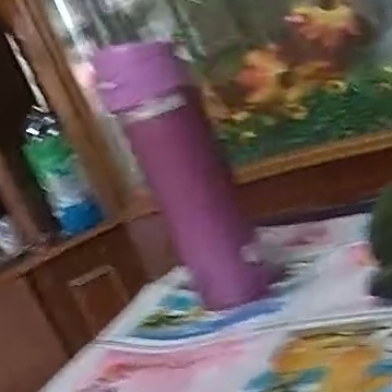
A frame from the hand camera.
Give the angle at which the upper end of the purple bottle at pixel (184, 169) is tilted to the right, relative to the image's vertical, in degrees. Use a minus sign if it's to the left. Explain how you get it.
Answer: Ends: upper (126, 38); lower (240, 305)
Result: -23
